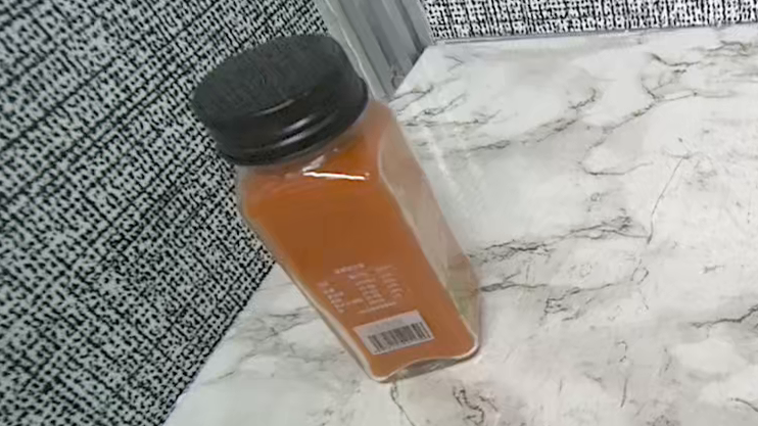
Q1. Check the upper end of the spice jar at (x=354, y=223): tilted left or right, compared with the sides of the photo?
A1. left

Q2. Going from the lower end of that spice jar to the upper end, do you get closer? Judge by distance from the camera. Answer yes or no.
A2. yes

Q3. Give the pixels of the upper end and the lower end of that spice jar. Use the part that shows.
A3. (x=244, y=50) and (x=448, y=369)

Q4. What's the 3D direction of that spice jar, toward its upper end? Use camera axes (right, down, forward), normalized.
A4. [-0.44, -0.77, -0.46]

